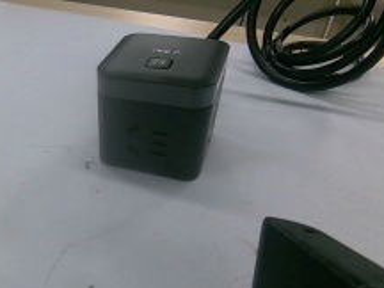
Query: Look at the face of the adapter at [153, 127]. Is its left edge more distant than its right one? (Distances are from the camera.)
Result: yes
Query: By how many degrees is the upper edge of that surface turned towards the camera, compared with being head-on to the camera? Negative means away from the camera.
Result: 30
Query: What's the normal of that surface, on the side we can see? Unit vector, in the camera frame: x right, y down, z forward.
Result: x=-0.17, y=0.52, z=-0.83
